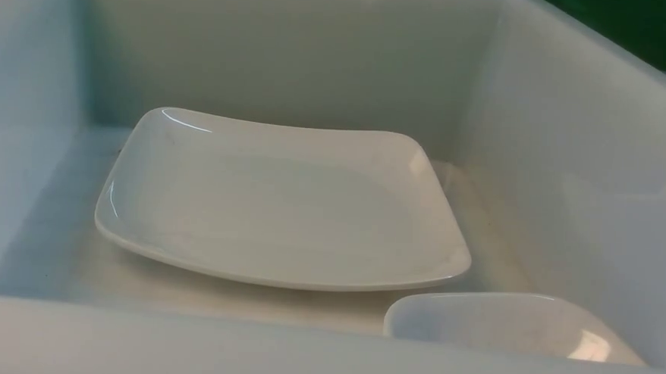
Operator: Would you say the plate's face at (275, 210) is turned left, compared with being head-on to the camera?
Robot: No
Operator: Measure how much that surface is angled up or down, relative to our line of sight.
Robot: Up by 58 deg
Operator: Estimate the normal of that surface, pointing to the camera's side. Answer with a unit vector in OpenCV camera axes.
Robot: x=0.18, y=-0.86, z=-0.48
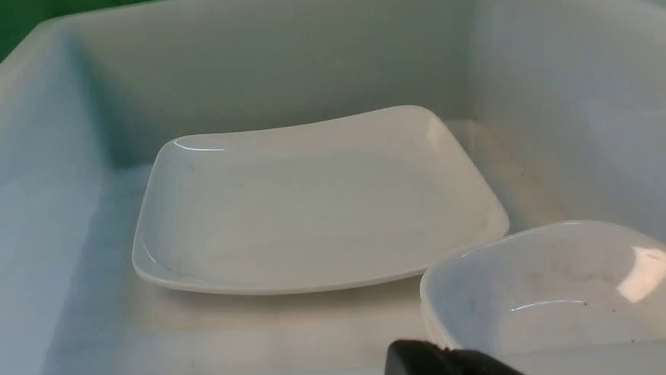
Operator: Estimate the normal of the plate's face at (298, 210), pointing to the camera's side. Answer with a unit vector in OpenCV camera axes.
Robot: x=-0.05, y=-0.85, z=-0.52
